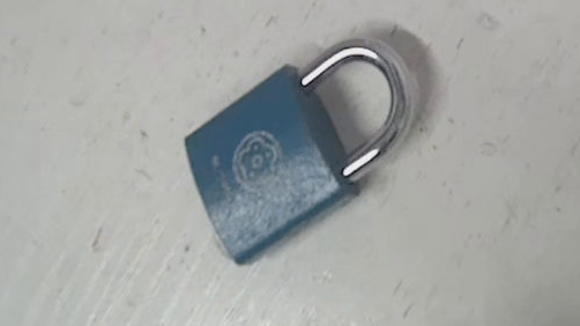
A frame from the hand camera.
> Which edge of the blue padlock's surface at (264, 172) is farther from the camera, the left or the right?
left
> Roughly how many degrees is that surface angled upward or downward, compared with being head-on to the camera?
up by 4°
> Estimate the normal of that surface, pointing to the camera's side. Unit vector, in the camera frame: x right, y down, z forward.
x=-0.46, y=-0.07, z=-0.89
